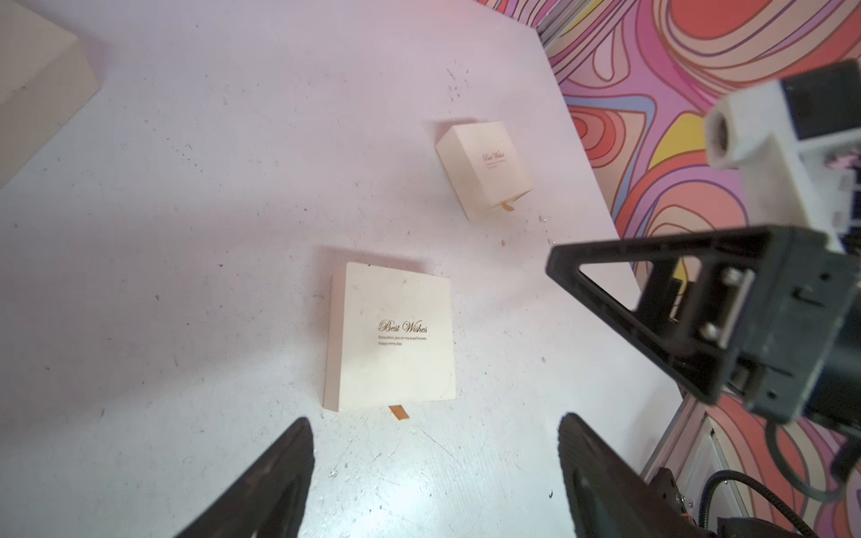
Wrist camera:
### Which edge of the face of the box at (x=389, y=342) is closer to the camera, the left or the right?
Left.

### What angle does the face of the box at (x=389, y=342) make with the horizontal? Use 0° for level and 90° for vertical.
1°.

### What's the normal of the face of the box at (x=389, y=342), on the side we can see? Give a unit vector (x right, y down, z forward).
x=0.52, y=-0.29, z=-0.80

